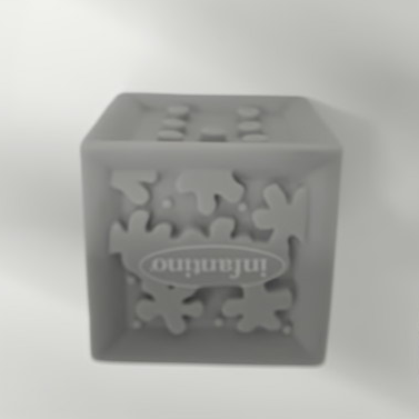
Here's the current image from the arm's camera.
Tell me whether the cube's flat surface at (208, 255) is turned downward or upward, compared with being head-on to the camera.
Down
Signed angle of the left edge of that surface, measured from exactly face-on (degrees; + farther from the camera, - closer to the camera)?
0
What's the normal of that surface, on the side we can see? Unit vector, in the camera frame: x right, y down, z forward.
(0.01, 0.37, -0.93)
